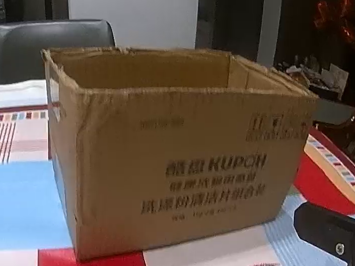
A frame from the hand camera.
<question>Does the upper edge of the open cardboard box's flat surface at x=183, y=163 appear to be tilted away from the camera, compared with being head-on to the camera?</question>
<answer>Nope.</answer>
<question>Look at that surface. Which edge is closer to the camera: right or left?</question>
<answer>Left.</answer>
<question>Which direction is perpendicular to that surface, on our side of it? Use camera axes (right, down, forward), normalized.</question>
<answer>(0.44, 0.45, -0.78)</answer>
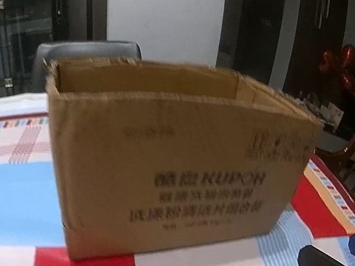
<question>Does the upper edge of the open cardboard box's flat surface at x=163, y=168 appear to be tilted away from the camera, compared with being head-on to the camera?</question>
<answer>Nope.</answer>
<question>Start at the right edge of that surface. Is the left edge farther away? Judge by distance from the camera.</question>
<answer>Nope.</answer>
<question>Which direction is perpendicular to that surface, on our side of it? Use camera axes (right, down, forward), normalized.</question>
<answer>(0.35, 0.45, -0.82)</answer>
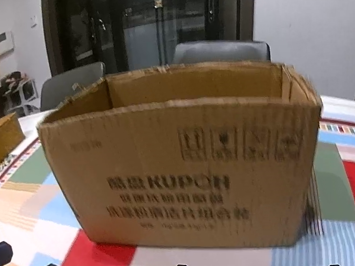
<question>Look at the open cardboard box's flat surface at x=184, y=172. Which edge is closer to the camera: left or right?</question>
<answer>Right.</answer>
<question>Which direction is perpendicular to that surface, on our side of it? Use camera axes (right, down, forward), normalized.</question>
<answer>(-0.23, 0.46, -0.85)</answer>
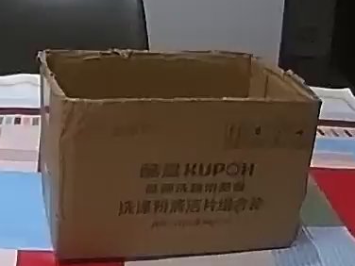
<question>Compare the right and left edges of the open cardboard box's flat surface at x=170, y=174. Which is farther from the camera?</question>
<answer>Right.</answer>
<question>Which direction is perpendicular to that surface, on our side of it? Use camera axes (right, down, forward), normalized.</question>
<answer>(0.28, 0.41, -0.87)</answer>
